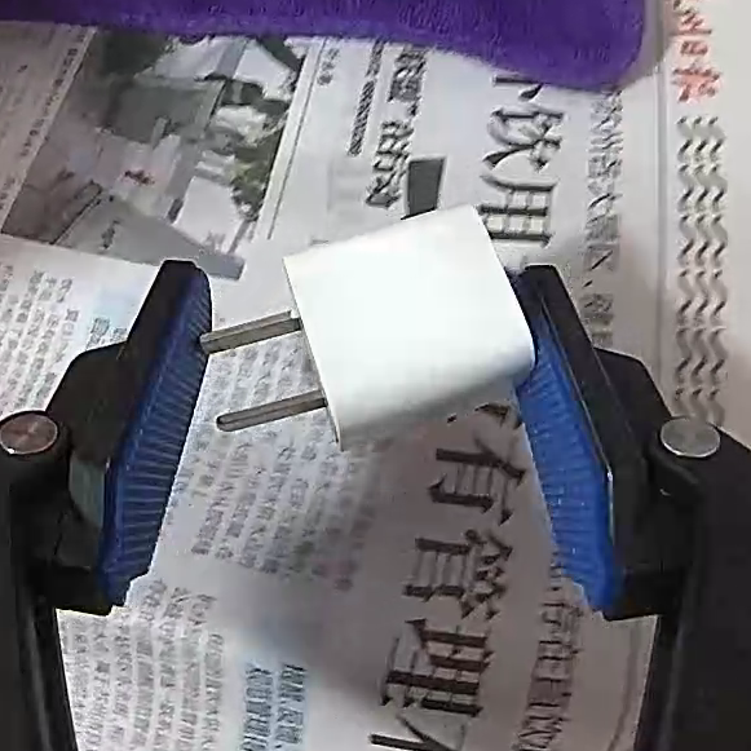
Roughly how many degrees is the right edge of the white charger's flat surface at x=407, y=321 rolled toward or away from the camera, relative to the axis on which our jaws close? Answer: toward by 2 deg
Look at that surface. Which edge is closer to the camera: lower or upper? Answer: lower
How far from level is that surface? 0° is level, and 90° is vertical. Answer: 7 deg
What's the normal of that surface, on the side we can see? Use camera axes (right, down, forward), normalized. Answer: x=-0.02, y=-0.22, z=-0.97
